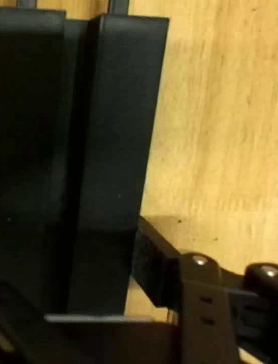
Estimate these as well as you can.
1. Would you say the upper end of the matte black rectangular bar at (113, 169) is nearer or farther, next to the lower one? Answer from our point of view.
nearer
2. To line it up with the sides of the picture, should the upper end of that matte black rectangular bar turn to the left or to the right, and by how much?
turn it to the left by 7 degrees
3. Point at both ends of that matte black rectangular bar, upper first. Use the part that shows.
(132, 13) and (96, 317)
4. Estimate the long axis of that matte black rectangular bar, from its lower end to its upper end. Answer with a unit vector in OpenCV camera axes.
[0.12, -0.97, -0.19]
